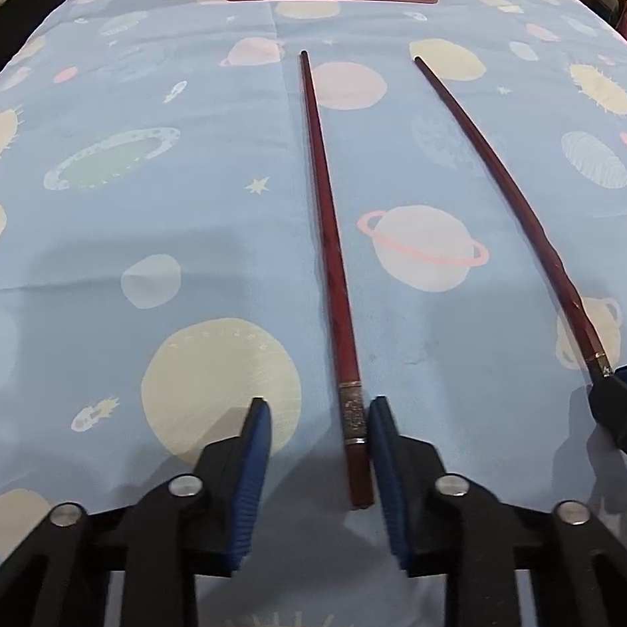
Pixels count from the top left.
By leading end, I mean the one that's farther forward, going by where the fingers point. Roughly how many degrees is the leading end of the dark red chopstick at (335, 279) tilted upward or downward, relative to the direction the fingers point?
upward by 48°
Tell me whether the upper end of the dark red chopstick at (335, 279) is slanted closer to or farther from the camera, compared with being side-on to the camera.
farther from the camera
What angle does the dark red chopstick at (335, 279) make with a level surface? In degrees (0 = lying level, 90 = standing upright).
0°
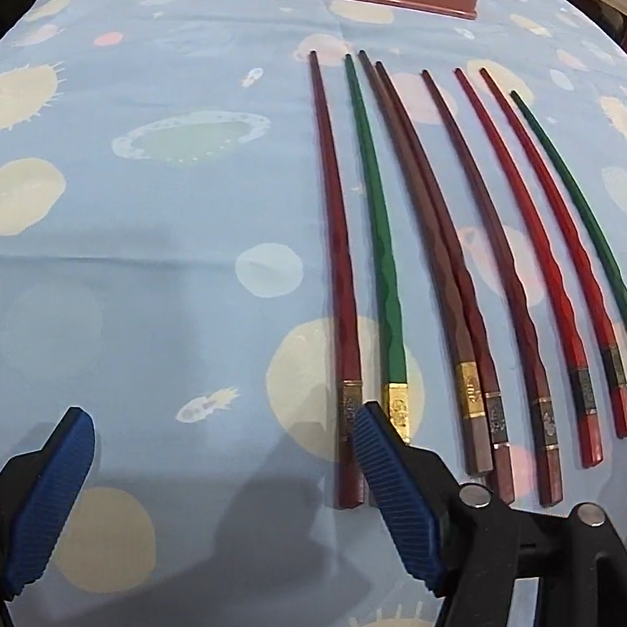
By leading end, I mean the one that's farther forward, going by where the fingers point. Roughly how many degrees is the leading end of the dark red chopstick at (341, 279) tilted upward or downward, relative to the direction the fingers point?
upward by 46°
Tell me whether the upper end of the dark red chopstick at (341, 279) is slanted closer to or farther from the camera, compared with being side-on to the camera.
farther from the camera
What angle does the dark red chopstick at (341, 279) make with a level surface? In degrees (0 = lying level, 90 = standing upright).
0°
